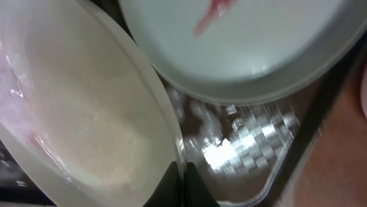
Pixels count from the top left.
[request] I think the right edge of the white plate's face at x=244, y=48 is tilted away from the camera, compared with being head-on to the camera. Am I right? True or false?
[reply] true
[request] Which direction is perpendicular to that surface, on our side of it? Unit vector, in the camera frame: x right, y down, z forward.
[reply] (0.08, 0.38, -0.92)
